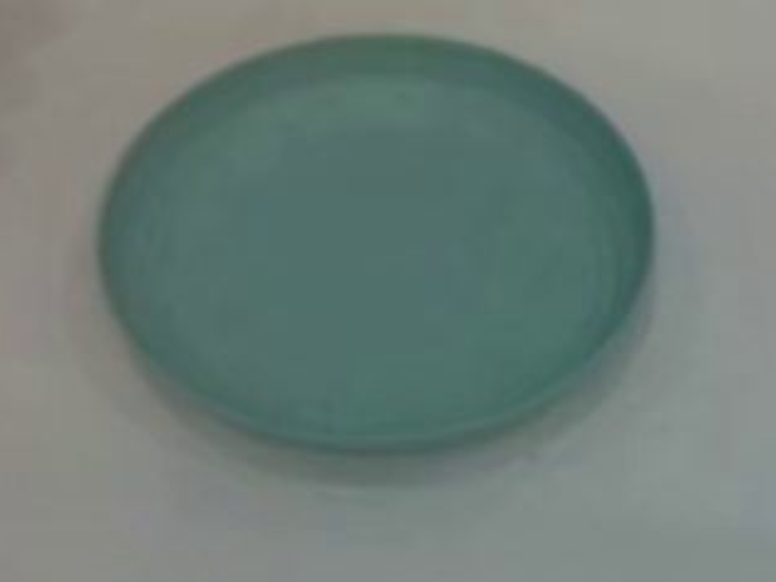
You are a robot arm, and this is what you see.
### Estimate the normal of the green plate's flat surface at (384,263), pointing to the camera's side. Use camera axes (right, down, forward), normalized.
(-0.08, -0.65, -0.76)

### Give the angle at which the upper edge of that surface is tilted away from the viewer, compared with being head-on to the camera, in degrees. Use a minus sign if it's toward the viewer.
42

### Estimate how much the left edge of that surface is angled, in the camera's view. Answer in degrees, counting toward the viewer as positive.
-6

